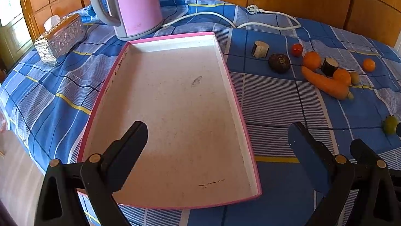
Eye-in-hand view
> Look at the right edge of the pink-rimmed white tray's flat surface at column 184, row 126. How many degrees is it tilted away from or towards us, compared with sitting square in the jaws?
towards by 1 degree
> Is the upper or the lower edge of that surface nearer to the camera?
lower
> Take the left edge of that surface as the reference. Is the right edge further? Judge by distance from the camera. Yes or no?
no
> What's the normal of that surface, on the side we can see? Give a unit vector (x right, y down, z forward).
(-0.07, -0.60, -0.80)
